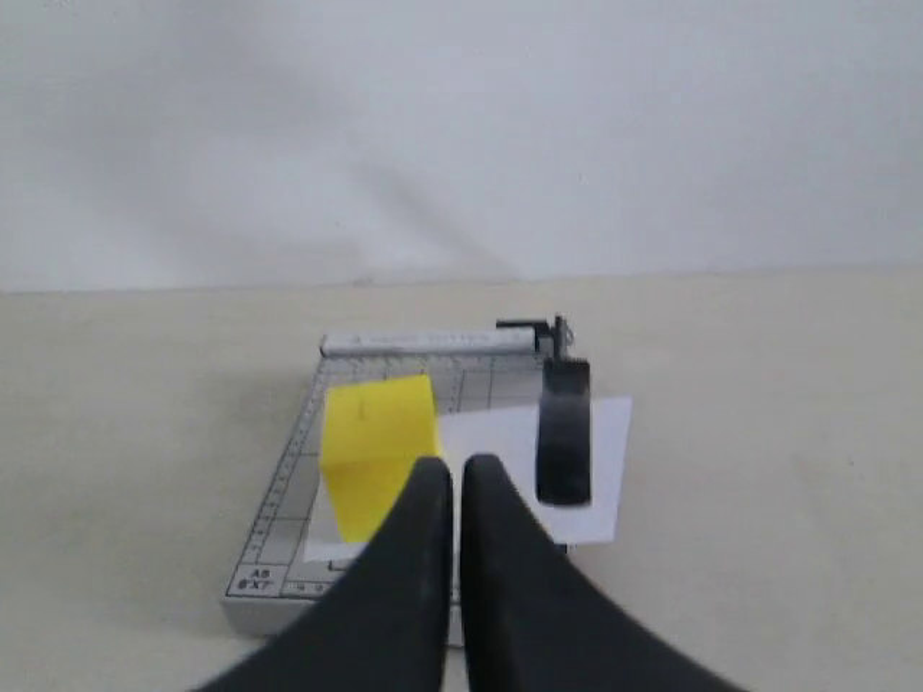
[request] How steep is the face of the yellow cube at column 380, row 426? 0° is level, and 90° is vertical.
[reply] 0°
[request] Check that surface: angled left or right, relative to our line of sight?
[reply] Left
